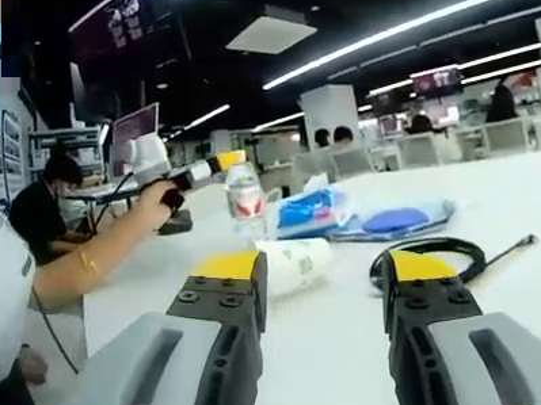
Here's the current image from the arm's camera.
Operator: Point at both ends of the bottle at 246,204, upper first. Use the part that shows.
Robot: 237,163 and 257,245
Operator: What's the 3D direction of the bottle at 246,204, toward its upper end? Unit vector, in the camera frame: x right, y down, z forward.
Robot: x=-0.22, y=-0.96, z=-0.16
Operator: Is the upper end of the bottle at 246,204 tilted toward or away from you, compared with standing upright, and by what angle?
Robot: 0°
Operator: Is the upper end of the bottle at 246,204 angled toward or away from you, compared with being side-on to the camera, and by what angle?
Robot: Toward me by 9°
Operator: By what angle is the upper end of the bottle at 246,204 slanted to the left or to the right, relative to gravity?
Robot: To the left by 3°
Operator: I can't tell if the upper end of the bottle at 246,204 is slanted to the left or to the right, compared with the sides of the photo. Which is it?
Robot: To the left
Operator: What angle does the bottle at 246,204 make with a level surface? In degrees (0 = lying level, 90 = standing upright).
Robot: 87°
